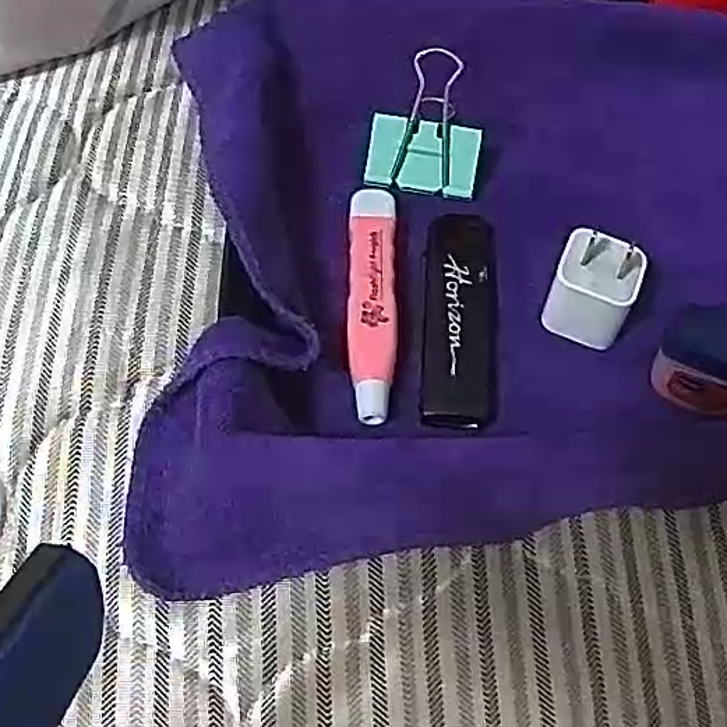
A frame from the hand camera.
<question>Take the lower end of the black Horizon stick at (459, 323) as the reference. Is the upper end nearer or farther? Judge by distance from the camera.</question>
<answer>Farther</answer>
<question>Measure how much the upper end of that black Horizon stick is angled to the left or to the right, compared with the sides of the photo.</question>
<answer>1° right</answer>
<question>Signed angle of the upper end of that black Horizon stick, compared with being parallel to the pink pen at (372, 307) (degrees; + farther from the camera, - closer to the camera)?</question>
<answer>1</answer>
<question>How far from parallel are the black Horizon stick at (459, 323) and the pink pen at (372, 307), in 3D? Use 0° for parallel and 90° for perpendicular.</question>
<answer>4°</answer>
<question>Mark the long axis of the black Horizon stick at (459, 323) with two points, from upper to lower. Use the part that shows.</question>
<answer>(462, 215) and (457, 431)</answer>
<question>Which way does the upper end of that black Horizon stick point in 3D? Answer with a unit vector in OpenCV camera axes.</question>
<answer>(0.08, -0.87, 0.48)</answer>
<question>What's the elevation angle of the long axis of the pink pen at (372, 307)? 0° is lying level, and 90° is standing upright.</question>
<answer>1°</answer>
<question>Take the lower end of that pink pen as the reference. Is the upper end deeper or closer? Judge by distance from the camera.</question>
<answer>Deeper</answer>
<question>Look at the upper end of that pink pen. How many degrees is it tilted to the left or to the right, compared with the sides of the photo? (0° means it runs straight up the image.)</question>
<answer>0°</answer>
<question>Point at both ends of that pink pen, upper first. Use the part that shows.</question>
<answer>(373, 189) and (372, 426)</answer>
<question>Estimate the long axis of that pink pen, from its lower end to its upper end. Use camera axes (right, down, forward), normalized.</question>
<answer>(0.01, -0.88, 0.47)</answer>
